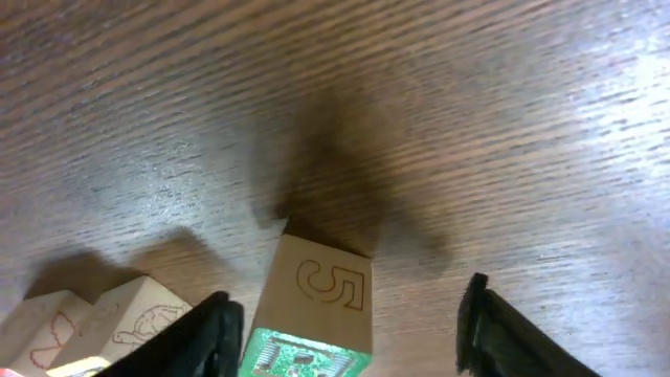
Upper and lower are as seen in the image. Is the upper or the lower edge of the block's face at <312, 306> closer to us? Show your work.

Normal (right, down, forward): (0.36, -0.72, -0.59)
Result: The lower edge

